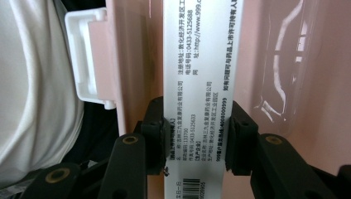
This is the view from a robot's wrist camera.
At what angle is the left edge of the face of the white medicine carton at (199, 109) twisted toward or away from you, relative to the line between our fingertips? 1 deg away
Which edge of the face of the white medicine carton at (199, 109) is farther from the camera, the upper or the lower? Lower
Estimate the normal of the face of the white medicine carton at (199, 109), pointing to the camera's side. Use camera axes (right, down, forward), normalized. [-0.02, 0.27, -0.96]
